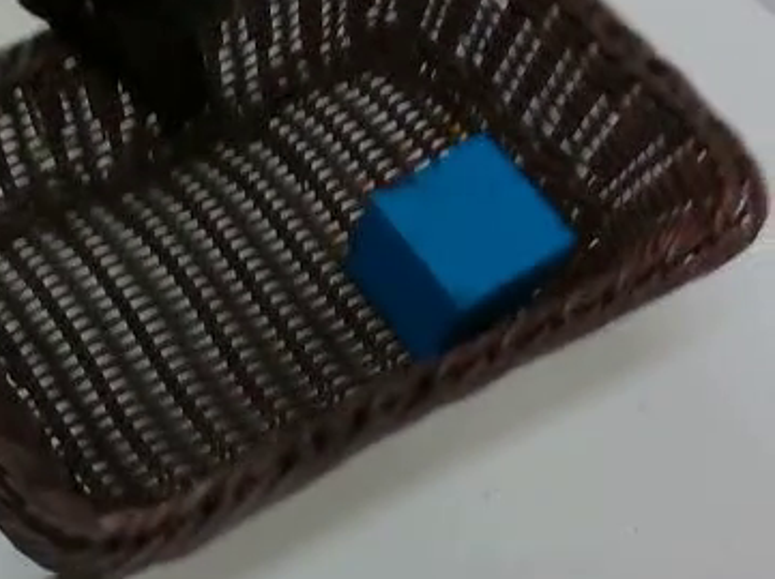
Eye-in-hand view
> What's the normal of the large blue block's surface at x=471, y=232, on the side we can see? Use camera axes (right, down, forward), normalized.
(0.14, -0.58, -0.80)
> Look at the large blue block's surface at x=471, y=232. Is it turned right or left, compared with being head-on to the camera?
Right
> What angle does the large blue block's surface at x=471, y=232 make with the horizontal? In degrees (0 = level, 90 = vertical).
5 degrees
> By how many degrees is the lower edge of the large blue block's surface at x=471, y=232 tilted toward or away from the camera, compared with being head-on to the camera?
39 degrees toward
